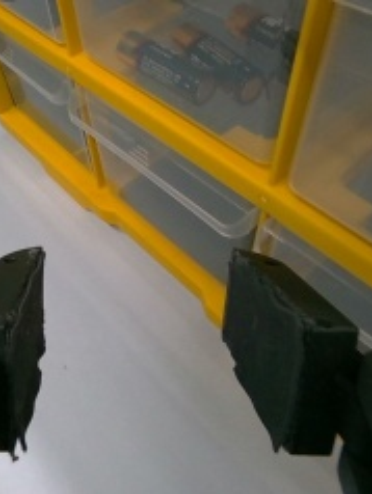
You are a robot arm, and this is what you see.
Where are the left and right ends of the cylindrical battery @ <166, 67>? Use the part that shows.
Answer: <120, 41> and <213, 93>
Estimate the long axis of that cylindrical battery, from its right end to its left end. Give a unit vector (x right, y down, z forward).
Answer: (-0.70, -0.60, 0.39)
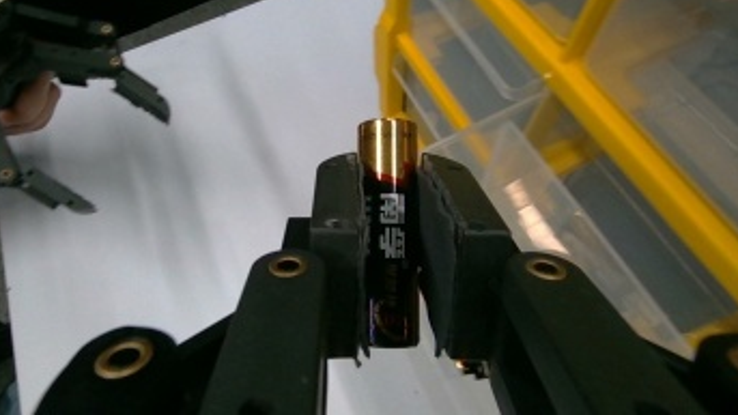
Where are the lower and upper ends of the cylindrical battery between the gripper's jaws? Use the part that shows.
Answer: <396, 347> and <389, 118>
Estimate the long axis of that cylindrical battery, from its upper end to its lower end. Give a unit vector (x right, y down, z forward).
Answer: (0.01, 0.98, -0.21)
